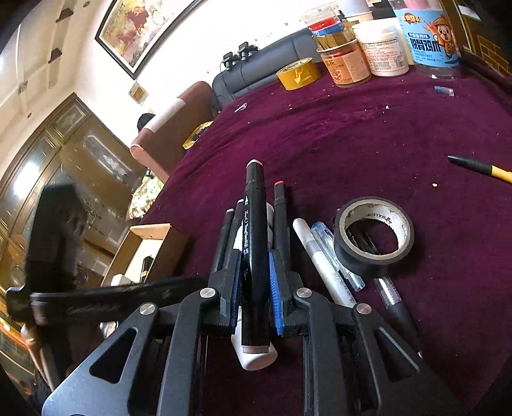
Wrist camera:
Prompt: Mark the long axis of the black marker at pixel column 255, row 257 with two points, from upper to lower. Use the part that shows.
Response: column 254, row 159 and column 255, row 353

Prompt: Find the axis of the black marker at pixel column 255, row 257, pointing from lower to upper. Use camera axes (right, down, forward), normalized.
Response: (-0.01, -0.80, 0.60)

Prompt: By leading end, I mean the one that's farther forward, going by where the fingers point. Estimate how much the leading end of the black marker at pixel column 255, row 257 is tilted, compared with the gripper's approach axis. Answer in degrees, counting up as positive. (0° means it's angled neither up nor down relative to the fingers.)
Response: 38

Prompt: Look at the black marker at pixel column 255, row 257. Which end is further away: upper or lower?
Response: Upper

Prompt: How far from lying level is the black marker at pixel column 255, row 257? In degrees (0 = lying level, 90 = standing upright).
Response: 5°

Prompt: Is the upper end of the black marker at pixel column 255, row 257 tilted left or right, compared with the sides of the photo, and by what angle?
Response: 0°

